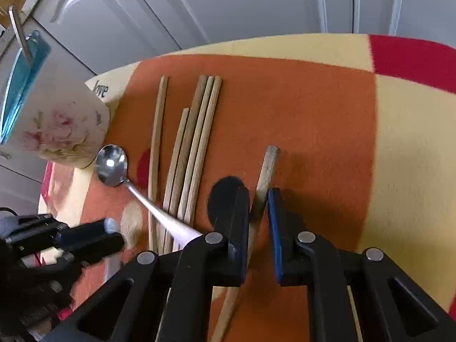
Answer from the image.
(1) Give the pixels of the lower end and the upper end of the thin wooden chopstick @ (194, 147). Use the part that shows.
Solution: (180, 219) and (211, 76)
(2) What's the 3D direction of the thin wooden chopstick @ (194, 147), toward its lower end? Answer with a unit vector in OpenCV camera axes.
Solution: (-0.16, 0.97, -0.19)
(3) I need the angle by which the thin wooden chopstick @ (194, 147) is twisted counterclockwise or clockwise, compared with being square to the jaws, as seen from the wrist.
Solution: 9° clockwise.
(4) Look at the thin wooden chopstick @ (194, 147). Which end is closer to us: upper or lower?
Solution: The lower end.
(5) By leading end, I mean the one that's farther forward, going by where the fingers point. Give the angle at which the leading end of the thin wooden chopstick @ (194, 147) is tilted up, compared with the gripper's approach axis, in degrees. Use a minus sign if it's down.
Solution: 55
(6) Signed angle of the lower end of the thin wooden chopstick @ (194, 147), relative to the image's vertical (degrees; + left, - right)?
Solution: 12
